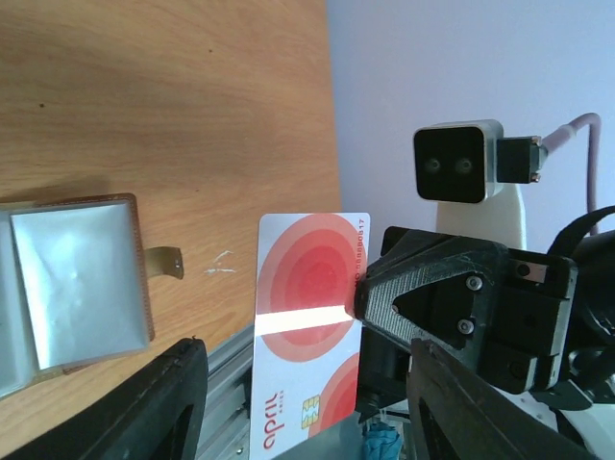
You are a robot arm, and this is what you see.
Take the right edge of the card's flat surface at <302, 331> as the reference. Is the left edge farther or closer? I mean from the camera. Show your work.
Normal (right, down, forward): [0.65, 0.13, -0.75]
Result: closer
